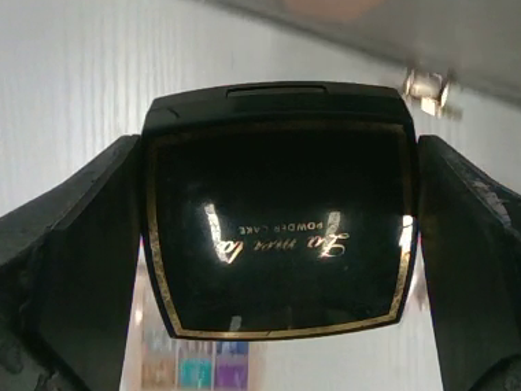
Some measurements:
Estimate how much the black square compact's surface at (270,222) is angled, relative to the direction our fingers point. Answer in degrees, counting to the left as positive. -4
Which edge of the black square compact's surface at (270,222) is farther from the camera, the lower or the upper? the lower edge
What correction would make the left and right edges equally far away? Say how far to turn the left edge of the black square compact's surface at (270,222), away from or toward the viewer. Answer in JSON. {"turn": "away", "degrees": 2}
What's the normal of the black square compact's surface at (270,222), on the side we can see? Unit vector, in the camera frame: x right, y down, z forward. (0.01, 0.32, -0.95)
